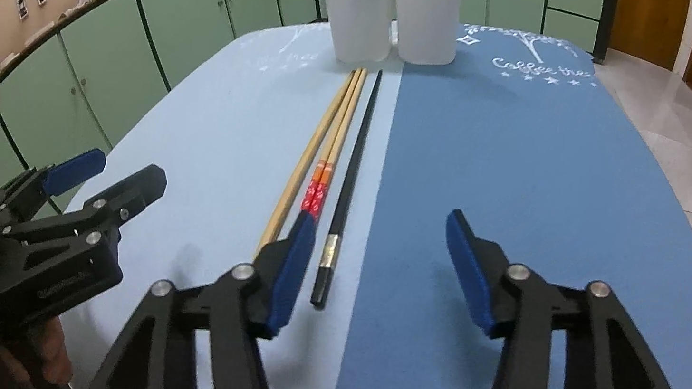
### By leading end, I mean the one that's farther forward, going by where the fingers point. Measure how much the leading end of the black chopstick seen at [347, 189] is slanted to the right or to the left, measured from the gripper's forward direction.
to the right by 8°

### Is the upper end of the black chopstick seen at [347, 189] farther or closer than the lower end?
farther

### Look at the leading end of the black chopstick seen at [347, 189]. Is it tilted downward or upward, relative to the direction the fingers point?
upward

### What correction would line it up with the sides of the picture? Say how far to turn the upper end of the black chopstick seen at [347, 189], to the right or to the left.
turn it to the left by 15°

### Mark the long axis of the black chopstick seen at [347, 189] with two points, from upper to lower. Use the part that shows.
[381, 70] and [316, 308]

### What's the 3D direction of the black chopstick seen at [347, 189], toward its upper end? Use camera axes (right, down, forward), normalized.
x=0.21, y=-0.75, z=0.63

